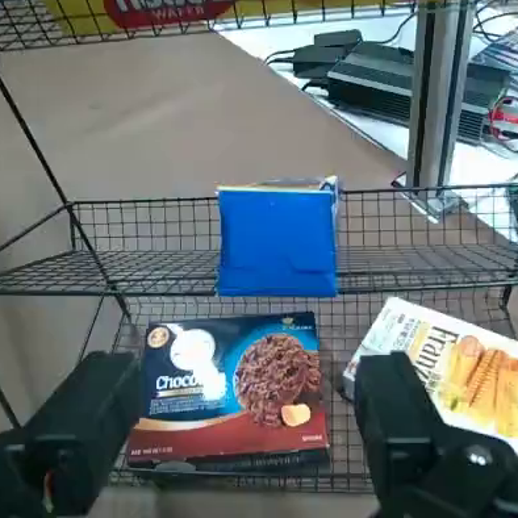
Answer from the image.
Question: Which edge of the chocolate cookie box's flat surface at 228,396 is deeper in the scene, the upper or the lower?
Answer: upper

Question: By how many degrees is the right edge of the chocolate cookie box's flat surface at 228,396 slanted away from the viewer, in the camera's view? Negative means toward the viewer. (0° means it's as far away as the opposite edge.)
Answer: -12

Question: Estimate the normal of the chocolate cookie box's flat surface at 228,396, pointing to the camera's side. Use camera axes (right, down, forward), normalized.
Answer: (-0.14, -0.64, -0.75)

